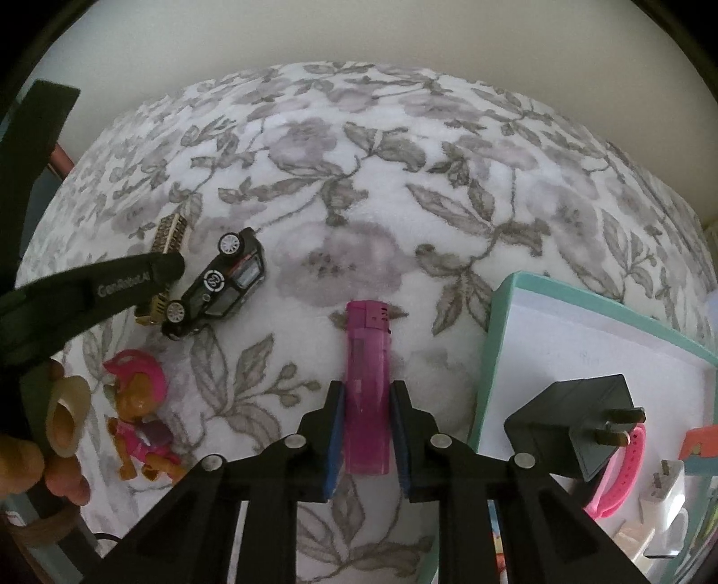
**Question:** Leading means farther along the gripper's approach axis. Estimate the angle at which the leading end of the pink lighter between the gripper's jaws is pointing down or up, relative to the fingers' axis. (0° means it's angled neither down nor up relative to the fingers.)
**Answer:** up by 56 degrees

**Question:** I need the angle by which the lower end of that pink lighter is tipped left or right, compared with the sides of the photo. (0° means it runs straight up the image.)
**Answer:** left by 2 degrees

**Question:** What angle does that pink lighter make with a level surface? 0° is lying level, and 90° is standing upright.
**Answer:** 2 degrees

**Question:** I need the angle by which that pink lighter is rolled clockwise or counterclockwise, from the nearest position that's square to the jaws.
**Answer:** clockwise by 2 degrees

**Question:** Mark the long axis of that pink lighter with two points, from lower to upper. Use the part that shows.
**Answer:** [365, 475] and [372, 300]

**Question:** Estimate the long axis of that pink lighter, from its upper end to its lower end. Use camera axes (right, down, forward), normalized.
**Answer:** x=-0.04, y=0.91, z=-0.40

